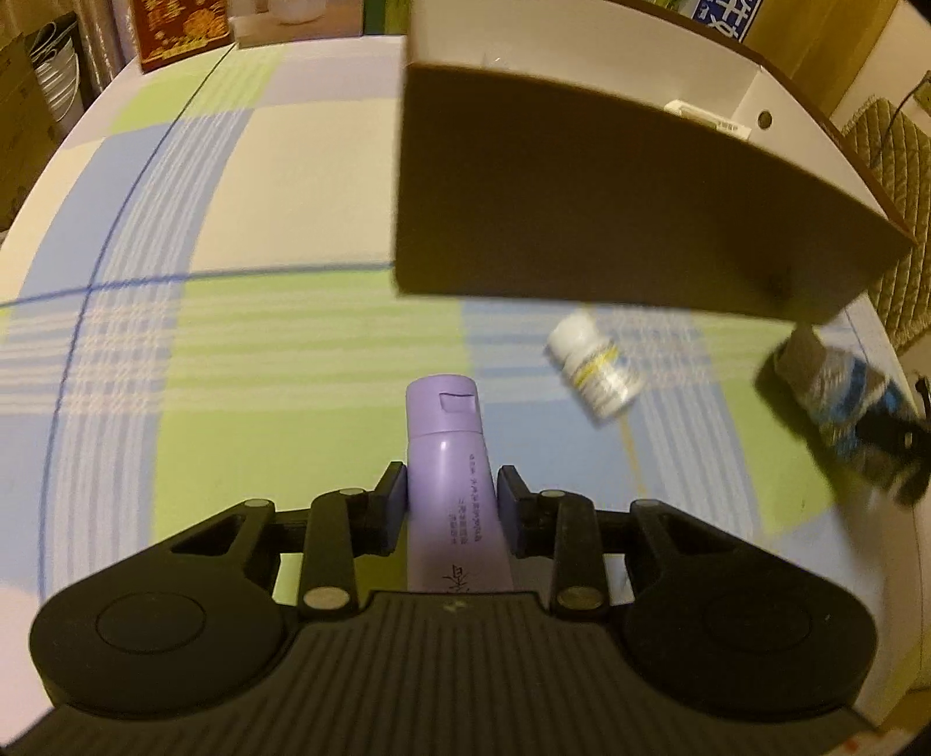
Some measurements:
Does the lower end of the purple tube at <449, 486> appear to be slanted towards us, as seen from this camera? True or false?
true
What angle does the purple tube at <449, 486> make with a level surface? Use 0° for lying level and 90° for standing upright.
6 deg
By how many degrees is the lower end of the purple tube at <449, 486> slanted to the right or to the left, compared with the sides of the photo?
to the right by 6 deg
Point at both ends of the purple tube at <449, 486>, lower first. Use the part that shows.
<462, 597> and <438, 374>
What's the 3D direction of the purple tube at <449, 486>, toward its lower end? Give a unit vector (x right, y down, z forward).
[0.12, 0.87, -0.49]
